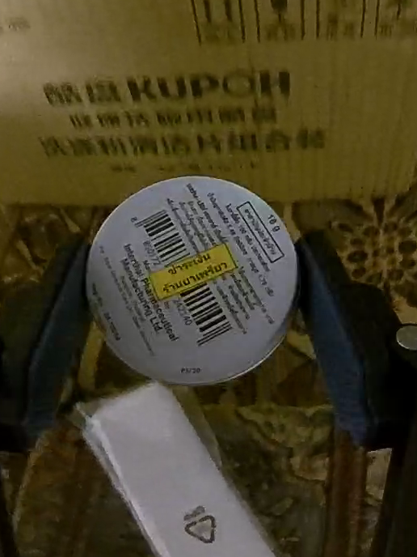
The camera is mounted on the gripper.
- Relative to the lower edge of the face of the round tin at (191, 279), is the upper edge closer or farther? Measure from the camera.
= Farther
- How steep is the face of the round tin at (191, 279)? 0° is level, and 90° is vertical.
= 15°
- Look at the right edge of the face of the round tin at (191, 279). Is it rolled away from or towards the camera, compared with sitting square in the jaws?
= Towards the camera
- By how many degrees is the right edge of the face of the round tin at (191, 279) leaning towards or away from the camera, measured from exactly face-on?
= Towards the camera by 8°
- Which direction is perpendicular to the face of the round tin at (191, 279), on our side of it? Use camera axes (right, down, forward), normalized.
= x=-0.11, y=-0.22, z=-0.97
